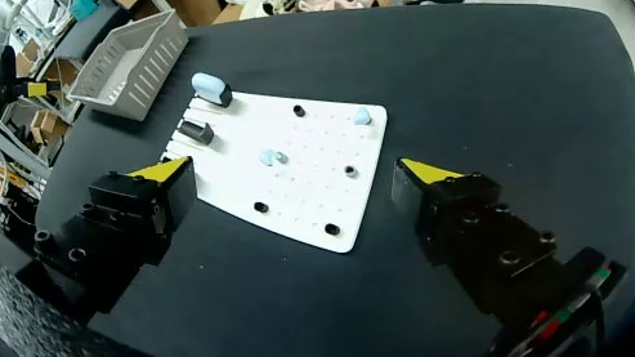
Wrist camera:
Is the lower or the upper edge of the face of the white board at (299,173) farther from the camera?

The upper edge

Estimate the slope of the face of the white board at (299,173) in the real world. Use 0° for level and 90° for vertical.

0 deg

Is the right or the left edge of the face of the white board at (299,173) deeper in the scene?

The left edge

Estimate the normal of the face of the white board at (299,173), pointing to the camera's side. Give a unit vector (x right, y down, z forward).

(-0.31, -0.29, -0.90)

